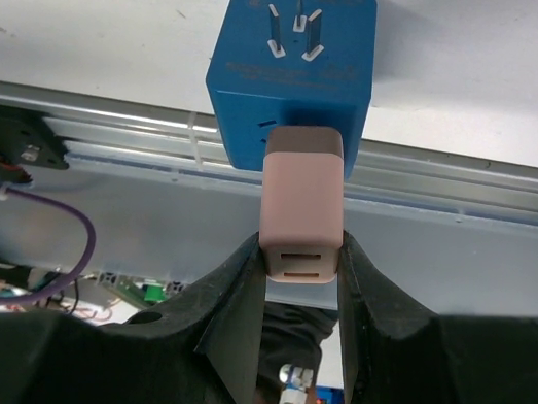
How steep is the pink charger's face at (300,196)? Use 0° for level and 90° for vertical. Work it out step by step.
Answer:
Normal (right, down, forward): [-0.11, -0.23, -0.97]
Up: [-0.17, 0.90, -0.41]
Result: 78°
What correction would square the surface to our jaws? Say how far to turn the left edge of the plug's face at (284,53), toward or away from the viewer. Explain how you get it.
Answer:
Normal (right, down, forward): [-0.02, -0.39, -0.92]
Line between the fingertips: [0.99, 0.00, -0.13]
Result: Turn it away from the viewer by 5°
